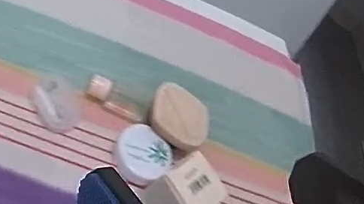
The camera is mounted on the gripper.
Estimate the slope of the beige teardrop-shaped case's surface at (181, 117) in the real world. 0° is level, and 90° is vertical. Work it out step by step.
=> Normal (right, down, forward): (0.51, -0.55, -0.67)
Up: (0.51, -0.57, -0.64)
Result: 2°
